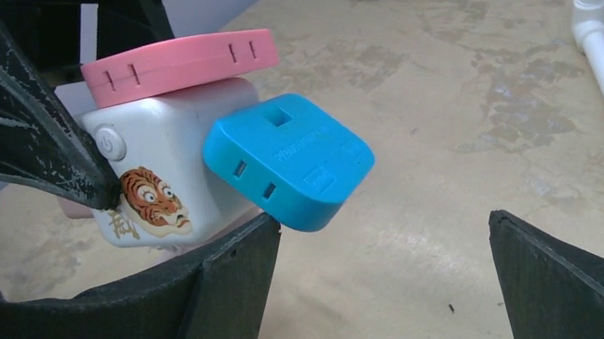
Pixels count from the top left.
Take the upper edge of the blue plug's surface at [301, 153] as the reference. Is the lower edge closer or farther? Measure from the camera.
closer
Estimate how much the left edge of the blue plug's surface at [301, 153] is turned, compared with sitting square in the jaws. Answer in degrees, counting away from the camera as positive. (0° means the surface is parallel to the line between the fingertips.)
-26
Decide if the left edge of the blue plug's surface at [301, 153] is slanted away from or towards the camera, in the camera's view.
towards
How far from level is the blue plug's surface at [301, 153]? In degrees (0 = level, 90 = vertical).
42°
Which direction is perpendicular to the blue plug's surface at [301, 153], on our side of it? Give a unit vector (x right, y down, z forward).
[0.32, -0.72, -0.62]
